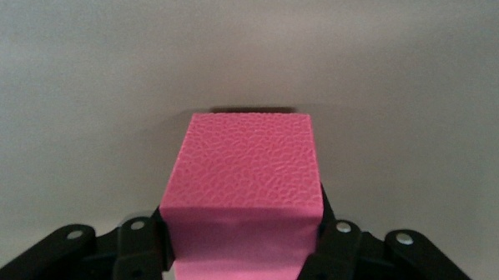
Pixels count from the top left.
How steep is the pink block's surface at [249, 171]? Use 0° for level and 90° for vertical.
80 degrees
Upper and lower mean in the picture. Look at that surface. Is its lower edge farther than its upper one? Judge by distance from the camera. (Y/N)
N
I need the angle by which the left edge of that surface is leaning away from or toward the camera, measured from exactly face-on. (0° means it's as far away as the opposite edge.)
away from the camera by 1 degree
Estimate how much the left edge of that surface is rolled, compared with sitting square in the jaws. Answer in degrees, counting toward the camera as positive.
2
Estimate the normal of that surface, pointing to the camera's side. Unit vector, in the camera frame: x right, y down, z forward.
x=-0.02, y=-0.73, z=-0.68
